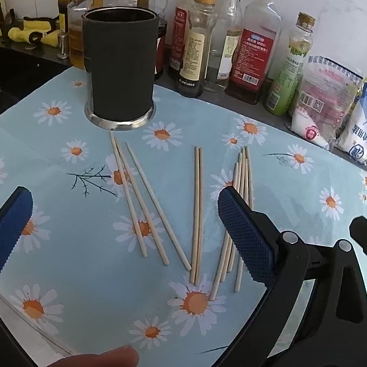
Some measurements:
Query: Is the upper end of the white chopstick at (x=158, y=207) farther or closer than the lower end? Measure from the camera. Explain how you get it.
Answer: Ends: upper (x=127, y=142); lower (x=189, y=270)
Axis, lower to upper (right, down, forward): [-0.47, -0.78, 0.41]
Result: Farther
